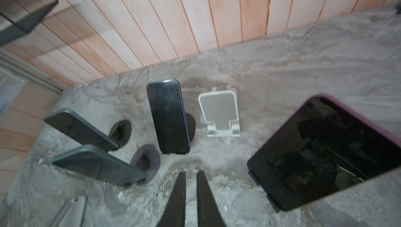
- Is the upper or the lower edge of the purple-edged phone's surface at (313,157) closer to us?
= Upper.
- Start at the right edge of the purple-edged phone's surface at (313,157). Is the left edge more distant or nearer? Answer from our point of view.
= More distant.
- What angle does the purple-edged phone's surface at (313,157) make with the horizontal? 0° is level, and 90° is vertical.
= 53°.
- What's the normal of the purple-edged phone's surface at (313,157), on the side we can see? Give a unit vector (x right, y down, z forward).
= [-0.80, 0.27, -0.54]
